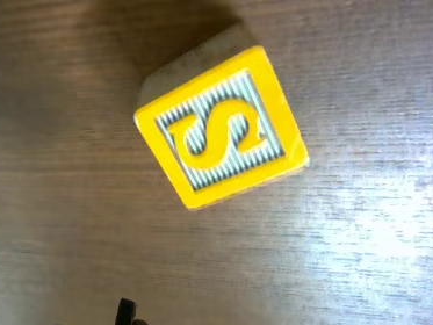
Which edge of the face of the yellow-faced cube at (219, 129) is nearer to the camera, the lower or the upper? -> upper
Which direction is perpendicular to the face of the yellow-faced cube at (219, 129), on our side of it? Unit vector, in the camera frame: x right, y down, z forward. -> x=0.06, y=0.44, z=-0.90
